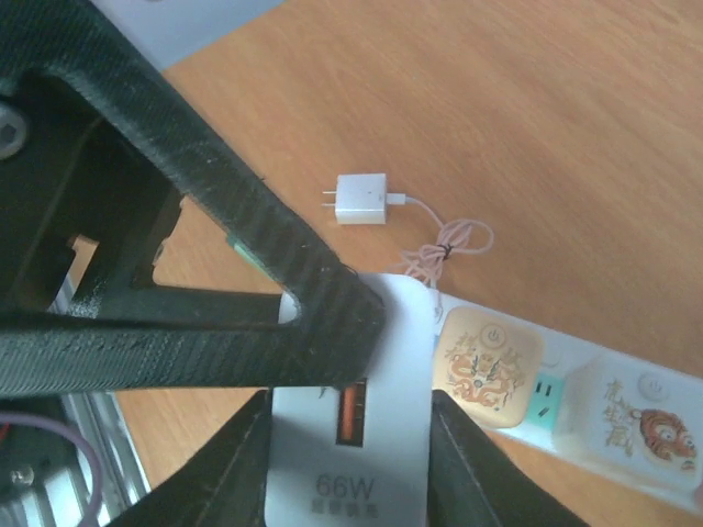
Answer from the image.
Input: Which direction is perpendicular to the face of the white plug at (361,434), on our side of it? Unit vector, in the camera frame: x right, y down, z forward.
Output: (-0.04, -0.16, -0.99)
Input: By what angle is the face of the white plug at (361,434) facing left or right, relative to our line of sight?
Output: Left by 1 degree.
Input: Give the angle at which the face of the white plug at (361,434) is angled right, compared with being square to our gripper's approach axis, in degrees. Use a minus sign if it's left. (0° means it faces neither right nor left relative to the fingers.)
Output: -3
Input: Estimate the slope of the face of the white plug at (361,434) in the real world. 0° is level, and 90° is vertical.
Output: 14 degrees.
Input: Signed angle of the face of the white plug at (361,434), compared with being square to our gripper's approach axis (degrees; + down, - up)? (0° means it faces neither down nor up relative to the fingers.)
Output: -36
